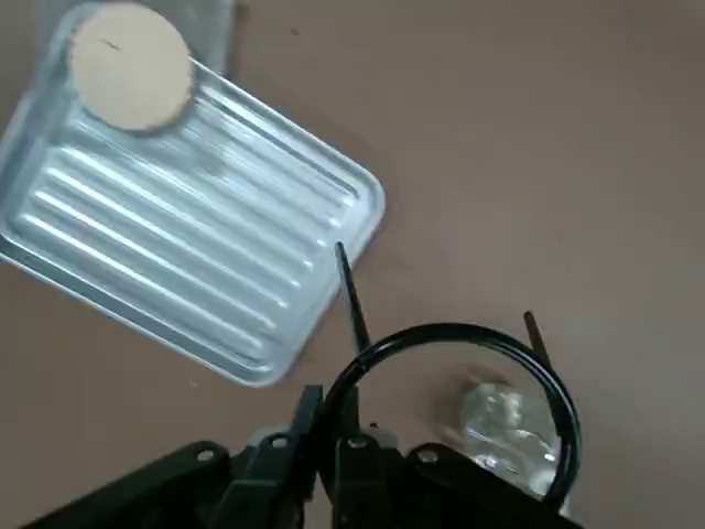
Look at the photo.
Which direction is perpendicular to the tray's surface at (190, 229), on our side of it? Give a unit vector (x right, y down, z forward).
(0.08, 0.16, -0.98)
